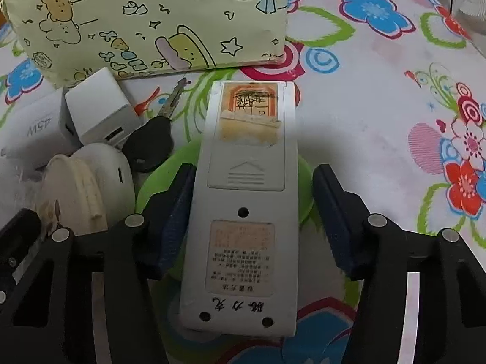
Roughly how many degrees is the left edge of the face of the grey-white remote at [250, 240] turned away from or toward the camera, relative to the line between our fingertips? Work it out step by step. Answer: Normal (right, down, forward): [-0.06, -0.37, -0.93]
Line between the fingertips: [1.00, 0.01, -0.04]
Result: 1 degree away from the camera
